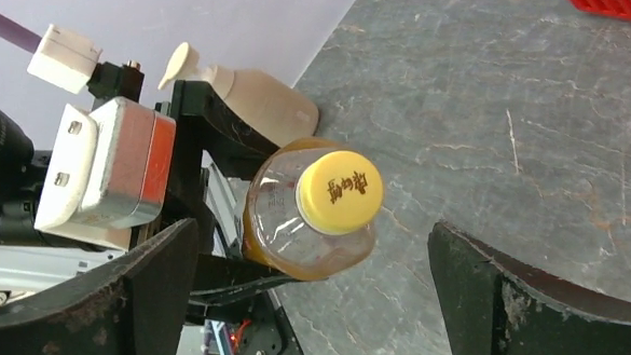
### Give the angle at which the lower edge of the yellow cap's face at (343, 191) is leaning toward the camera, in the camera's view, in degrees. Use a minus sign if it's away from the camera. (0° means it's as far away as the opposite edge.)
7

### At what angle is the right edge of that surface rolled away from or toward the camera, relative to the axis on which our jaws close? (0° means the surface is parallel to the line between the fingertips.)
Away by 13 degrees

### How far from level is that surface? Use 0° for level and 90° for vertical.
60 degrees

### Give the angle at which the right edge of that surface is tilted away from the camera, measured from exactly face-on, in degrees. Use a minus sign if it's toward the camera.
16

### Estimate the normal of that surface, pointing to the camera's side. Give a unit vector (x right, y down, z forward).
(0.22, -0.14, -0.97)

